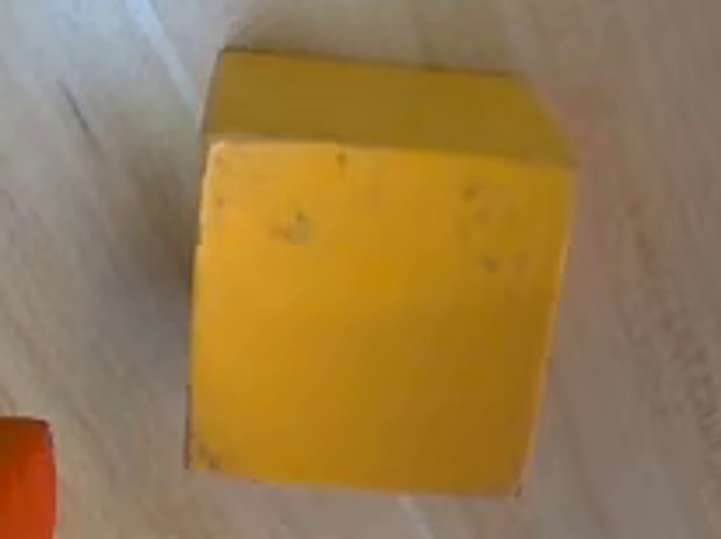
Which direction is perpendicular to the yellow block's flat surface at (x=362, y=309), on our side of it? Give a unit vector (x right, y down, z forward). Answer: [0.02, 0.37, -0.93]
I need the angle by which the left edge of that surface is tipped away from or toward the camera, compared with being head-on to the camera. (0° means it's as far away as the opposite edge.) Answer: 1° toward the camera.
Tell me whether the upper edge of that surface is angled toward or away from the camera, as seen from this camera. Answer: Toward the camera.
